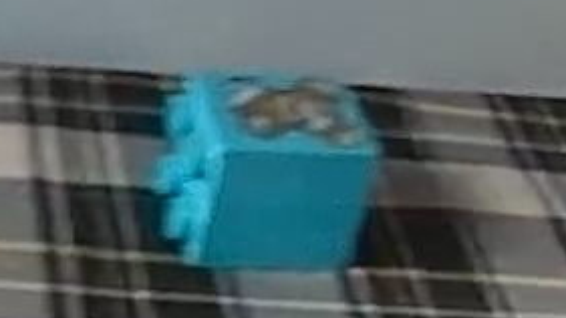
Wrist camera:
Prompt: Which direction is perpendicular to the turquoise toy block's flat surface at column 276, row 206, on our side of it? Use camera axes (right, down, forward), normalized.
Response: x=0.26, y=0.50, z=-0.83

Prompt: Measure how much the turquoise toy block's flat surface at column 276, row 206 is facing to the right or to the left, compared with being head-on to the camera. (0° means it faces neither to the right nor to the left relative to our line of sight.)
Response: to the right by 17 deg

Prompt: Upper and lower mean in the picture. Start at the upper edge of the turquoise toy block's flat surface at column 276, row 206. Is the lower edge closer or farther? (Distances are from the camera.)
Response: farther

